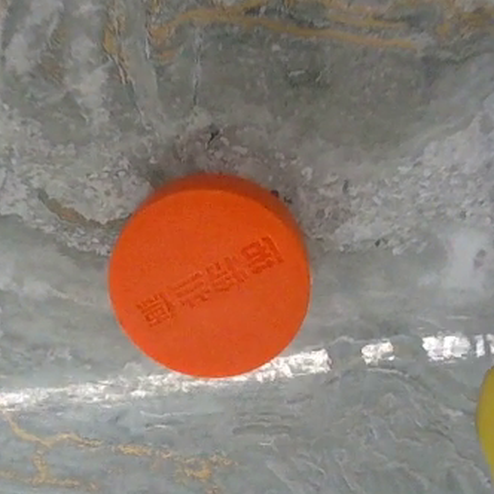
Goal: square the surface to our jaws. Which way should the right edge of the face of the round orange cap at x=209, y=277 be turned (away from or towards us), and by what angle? turn it away from us by 6 deg
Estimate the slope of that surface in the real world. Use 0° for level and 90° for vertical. 1 deg
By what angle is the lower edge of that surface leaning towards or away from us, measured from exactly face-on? away by 22 deg
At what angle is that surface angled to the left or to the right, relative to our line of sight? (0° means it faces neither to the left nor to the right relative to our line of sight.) left by 5 deg
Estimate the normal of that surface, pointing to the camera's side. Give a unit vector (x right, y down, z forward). x=-0.01, y=0.32, z=-0.95
